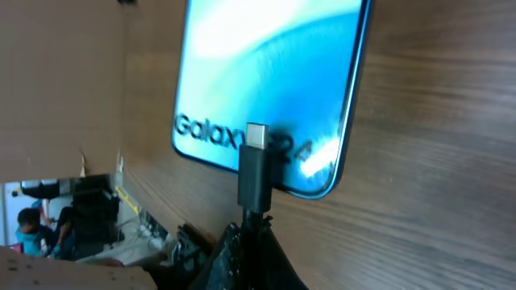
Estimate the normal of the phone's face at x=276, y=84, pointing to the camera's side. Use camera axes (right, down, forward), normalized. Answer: (-0.49, -0.01, -0.87)
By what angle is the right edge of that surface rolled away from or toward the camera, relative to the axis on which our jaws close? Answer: 29 degrees toward the camera
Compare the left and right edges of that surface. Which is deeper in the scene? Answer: the left edge
